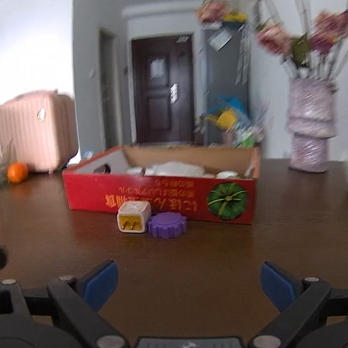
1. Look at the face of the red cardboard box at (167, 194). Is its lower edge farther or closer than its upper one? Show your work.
Normal (right, down, forward): x=-0.29, y=0.31, z=-0.90
Result: farther
